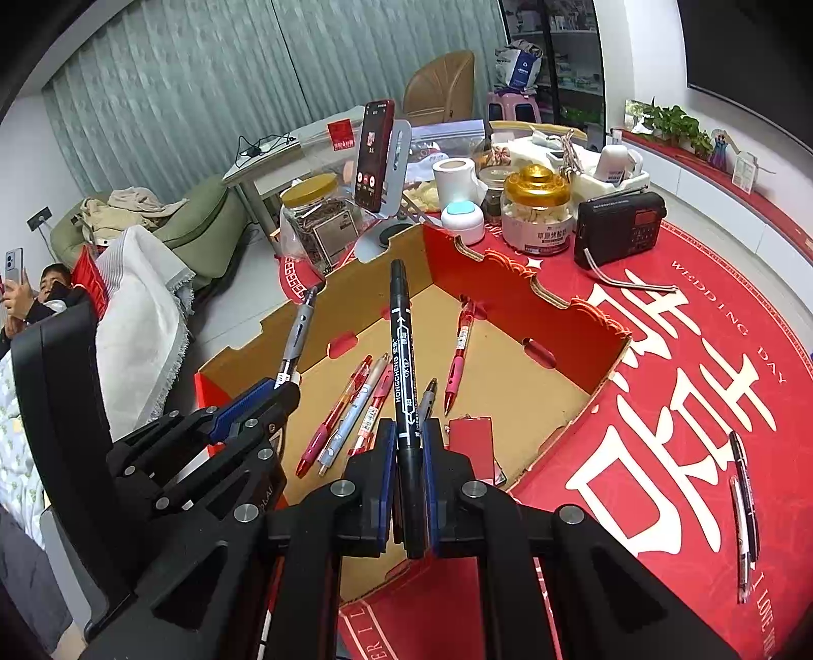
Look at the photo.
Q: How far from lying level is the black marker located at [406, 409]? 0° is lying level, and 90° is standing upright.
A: 5 degrees
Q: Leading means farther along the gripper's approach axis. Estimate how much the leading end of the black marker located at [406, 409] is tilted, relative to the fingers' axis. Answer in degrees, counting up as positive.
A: 40
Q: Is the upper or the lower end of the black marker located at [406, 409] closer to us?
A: Lower
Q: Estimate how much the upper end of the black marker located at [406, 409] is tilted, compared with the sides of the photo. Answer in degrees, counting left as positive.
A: 4
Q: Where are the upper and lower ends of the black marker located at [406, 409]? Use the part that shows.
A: [397, 259] and [416, 558]
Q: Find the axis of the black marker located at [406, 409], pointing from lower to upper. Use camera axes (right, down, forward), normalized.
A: x=-0.05, y=-0.78, z=0.62
